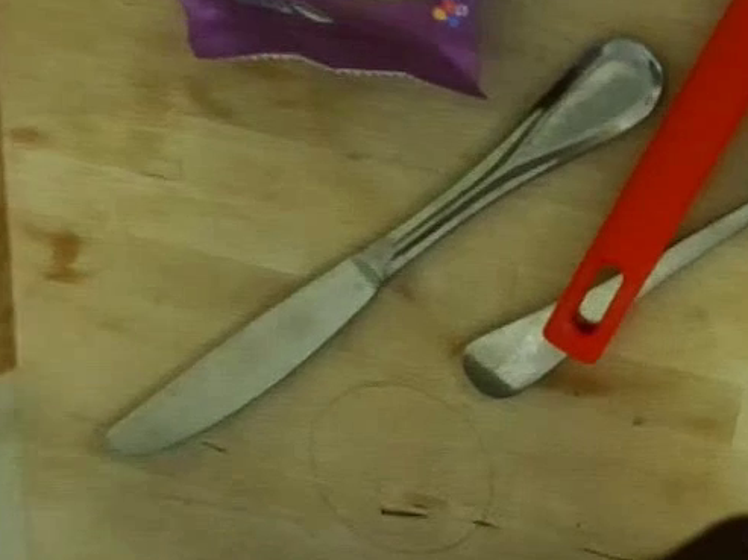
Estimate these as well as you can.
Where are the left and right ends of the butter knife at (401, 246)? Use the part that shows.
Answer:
(120, 459) and (654, 55)
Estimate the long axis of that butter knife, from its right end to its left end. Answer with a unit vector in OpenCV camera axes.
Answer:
x=-0.66, y=0.53, z=0.54
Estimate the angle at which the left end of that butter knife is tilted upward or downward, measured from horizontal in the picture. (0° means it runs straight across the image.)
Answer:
37° down
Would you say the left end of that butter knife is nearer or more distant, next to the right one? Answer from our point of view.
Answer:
more distant
